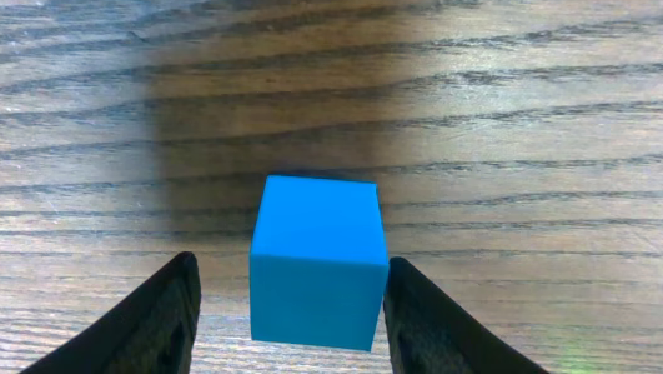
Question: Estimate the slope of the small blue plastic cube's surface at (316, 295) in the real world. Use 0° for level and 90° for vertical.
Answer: 4°

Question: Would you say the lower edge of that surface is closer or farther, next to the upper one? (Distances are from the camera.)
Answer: Farther

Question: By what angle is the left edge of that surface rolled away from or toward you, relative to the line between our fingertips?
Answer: Away by 2°

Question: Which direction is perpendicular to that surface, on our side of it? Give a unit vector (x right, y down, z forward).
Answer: (-0.01, 0.51, -0.86)

